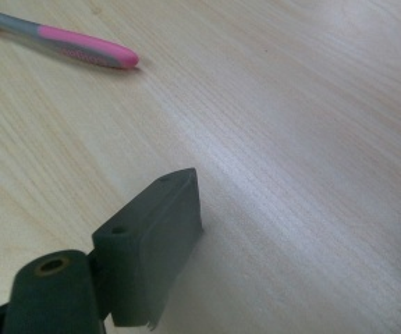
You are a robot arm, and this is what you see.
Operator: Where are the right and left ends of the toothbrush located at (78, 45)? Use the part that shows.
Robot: (137, 63) and (0, 20)
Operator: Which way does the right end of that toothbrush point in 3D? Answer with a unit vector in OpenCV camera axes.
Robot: (0.84, 0.32, -0.44)
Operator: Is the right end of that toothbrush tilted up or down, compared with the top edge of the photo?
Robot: Down
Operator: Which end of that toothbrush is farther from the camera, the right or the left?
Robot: Left
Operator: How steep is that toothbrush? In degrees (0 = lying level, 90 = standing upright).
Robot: 1 degree
